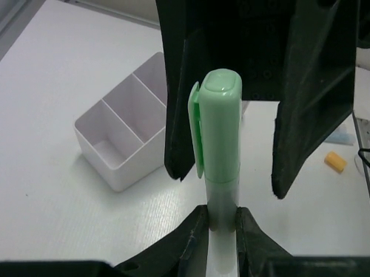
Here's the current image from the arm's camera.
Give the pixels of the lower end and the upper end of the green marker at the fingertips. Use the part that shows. <223, 230> and <212, 69>
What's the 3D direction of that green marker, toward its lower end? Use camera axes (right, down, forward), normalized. x=0.12, y=0.82, z=0.56
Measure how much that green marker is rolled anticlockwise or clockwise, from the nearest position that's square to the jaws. 1 deg anticlockwise.
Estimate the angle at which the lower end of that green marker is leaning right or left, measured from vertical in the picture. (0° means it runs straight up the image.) 4 deg right.
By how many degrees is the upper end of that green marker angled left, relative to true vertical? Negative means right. 22
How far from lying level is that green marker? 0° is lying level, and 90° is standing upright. 66 deg.
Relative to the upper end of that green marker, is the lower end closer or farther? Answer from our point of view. Farther.
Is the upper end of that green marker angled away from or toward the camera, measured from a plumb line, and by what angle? 11 deg away.
